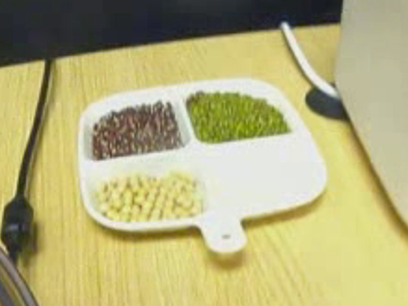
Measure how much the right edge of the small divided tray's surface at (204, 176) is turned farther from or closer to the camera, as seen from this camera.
closer by 7 degrees
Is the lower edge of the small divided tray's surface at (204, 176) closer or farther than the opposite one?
closer
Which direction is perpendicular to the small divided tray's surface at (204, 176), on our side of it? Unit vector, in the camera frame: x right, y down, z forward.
[-0.08, -0.78, -0.62]
